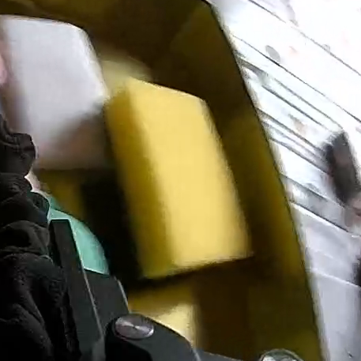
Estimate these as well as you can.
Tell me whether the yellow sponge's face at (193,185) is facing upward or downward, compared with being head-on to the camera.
up
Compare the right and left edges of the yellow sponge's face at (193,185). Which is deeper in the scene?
right
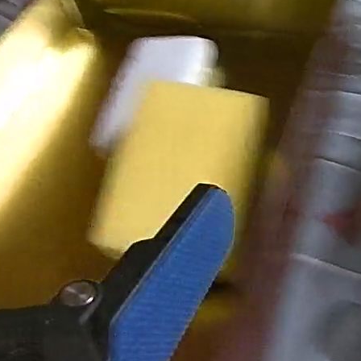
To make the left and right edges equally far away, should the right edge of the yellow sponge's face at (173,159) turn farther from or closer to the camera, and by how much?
turn it 15° farther from the camera
